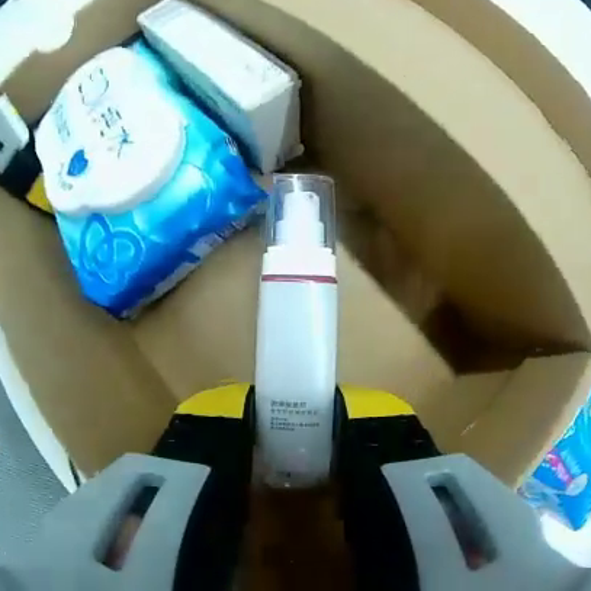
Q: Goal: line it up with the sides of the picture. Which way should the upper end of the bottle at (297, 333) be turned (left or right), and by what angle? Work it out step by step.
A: Ends: upper (298, 173); lower (294, 490)
Result: turn it left by 1°
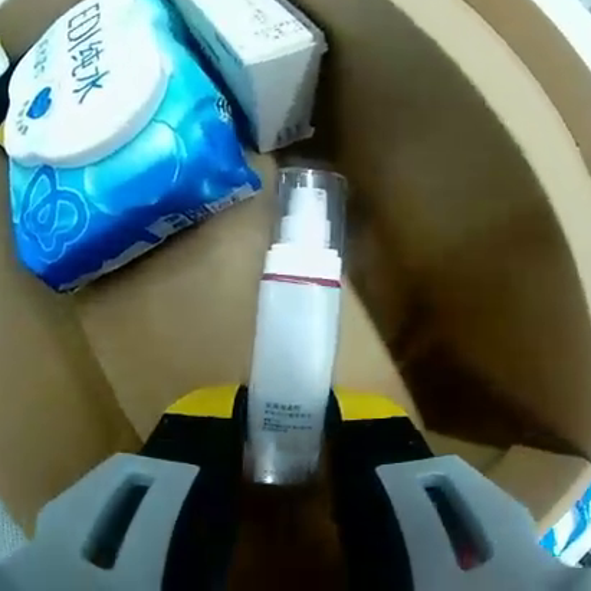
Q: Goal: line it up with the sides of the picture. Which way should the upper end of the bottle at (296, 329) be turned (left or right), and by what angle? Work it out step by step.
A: Ends: upper (313, 170); lower (275, 485)
Result: turn it left by 7°
